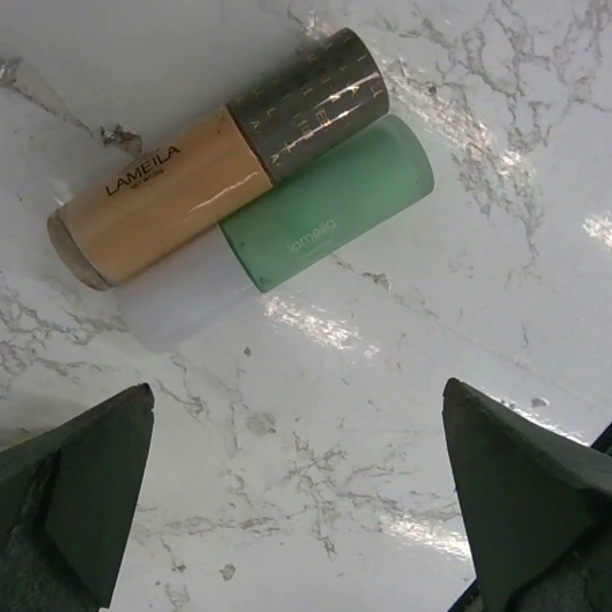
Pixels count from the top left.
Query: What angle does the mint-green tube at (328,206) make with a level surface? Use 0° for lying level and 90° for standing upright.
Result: 1 degree
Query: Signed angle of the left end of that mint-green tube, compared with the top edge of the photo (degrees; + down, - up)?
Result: 32
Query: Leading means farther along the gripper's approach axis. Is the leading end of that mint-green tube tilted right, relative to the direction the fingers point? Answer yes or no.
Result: yes
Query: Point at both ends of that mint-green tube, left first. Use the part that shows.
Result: (239,262) and (422,148)
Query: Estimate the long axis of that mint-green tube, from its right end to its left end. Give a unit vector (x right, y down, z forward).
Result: (-0.85, 0.52, 0.04)
